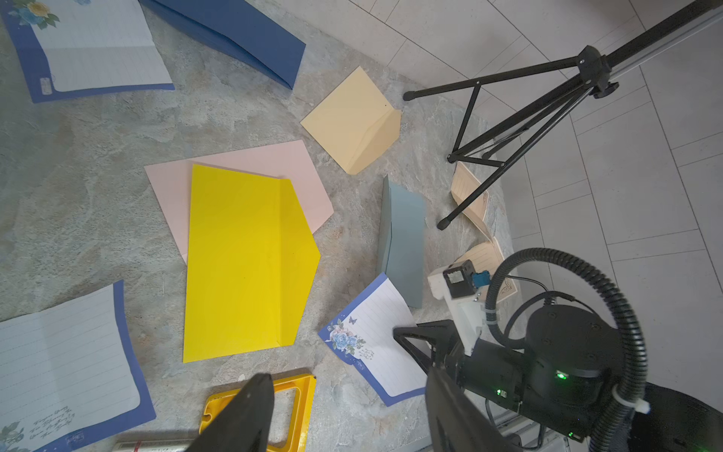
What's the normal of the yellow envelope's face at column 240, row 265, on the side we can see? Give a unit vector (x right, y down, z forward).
(0.56, -0.23, -0.80)
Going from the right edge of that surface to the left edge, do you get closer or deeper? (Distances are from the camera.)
Closer.
